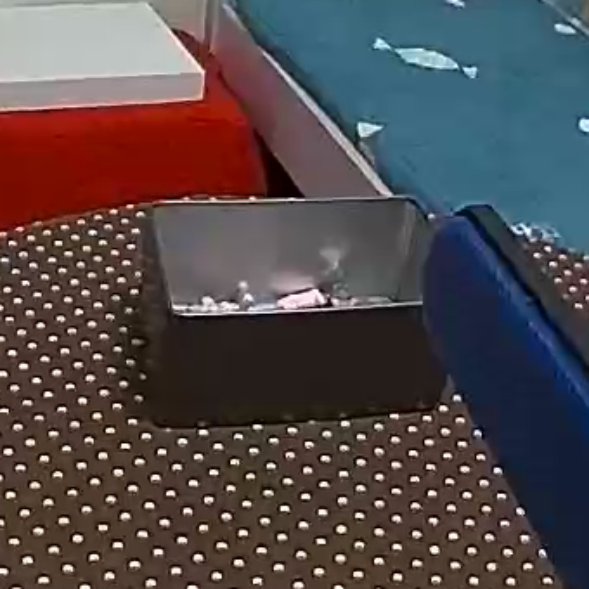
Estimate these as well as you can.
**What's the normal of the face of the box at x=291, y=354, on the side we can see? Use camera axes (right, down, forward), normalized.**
[0.23, 0.59, -0.77]

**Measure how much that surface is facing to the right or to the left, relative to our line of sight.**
right by 17°

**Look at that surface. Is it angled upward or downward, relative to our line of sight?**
down

